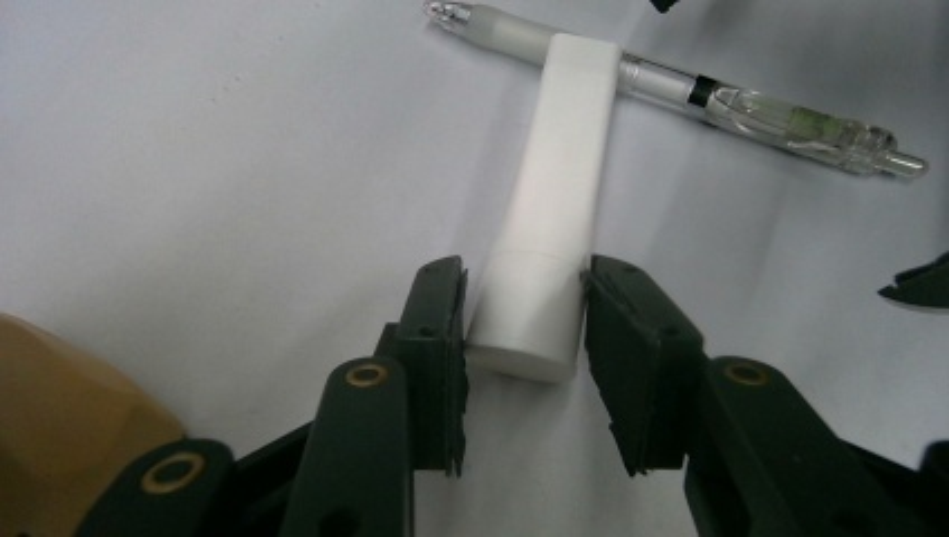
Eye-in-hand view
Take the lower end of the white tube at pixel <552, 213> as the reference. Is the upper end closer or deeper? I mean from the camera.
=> deeper
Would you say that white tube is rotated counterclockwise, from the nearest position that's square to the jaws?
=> no
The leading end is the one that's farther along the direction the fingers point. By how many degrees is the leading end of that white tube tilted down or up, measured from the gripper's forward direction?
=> 48 degrees up
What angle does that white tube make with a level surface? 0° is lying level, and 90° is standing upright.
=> 2 degrees
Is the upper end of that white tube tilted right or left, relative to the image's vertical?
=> right
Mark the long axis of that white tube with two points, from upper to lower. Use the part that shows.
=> <589, 37> and <517, 374>
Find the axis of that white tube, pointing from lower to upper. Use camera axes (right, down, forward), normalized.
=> x=0.24, y=-0.89, z=0.39
